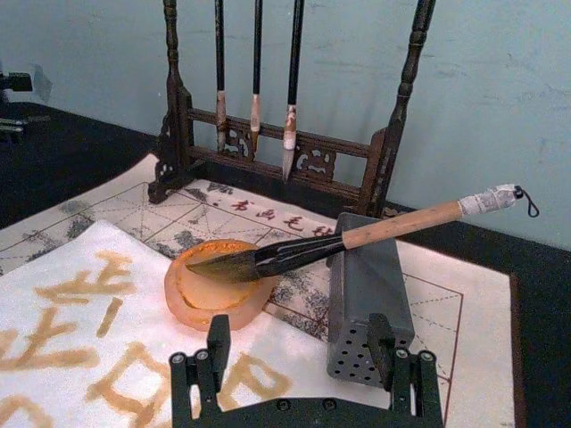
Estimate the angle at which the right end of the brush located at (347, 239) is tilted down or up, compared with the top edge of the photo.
up by 15 degrees

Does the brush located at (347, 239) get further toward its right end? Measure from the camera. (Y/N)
N

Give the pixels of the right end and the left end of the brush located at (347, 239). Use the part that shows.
(528, 190) and (190, 281)

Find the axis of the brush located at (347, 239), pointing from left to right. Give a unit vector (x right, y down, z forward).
(0.88, -0.28, -0.38)

